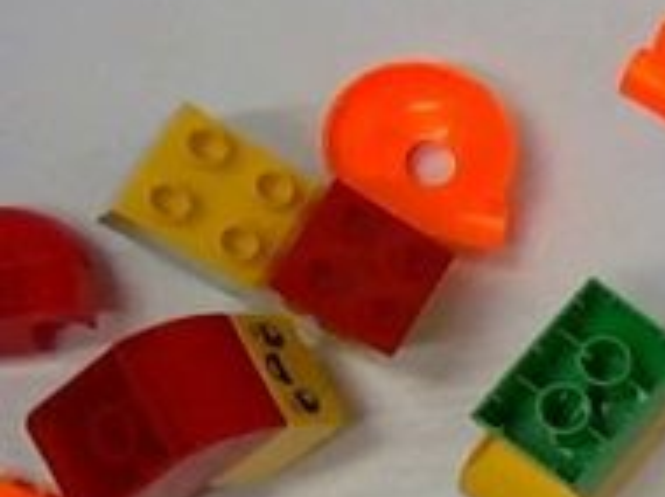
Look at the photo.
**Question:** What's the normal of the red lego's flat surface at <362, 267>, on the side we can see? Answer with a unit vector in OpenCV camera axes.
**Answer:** (0.07, -0.04, -1.00)

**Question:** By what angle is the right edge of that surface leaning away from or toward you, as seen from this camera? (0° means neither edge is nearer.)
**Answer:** 5° away

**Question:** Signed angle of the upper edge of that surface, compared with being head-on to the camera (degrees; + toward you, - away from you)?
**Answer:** -1

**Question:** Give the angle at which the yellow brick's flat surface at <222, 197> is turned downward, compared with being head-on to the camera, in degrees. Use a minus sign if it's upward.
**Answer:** -8

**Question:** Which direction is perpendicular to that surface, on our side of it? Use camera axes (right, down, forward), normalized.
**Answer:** (0.13, -0.11, -0.99)

